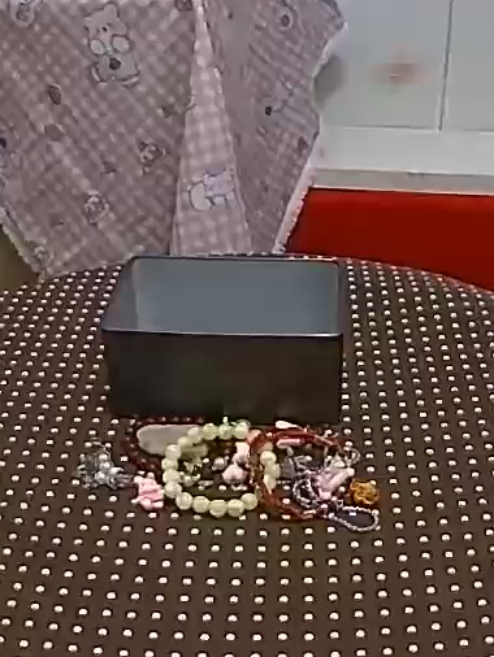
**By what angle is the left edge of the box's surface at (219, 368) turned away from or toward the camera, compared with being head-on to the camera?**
7 degrees away

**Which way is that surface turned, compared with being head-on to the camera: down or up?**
down

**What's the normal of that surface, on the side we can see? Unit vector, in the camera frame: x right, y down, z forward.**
(-0.07, 0.53, -0.84)

